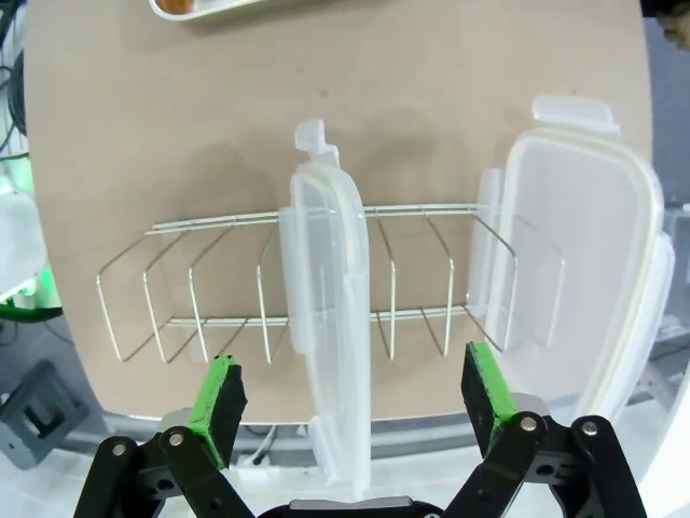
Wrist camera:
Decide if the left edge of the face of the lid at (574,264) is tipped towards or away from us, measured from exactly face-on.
away from us
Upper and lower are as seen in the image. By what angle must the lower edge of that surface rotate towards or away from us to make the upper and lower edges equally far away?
turn it 5° towards us
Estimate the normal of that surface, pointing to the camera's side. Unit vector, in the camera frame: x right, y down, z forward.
[-0.99, 0.06, -0.12]
